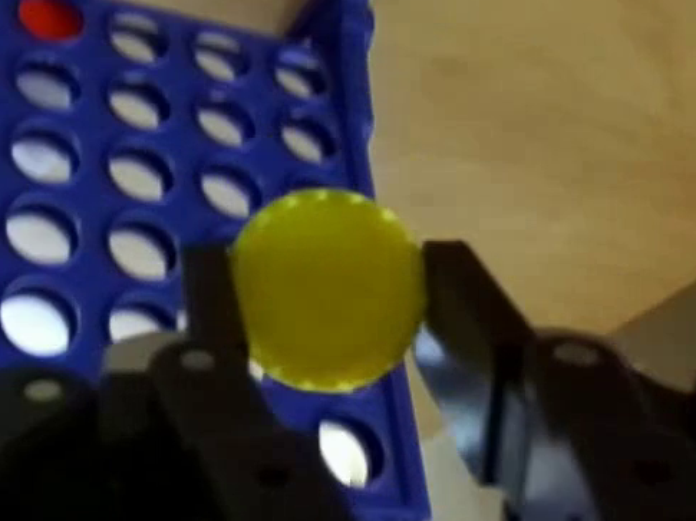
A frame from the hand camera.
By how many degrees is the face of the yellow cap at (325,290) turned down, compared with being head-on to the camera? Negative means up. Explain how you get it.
Normal (right, down, forward): [0.11, 0.01, -0.99]
Result: 2
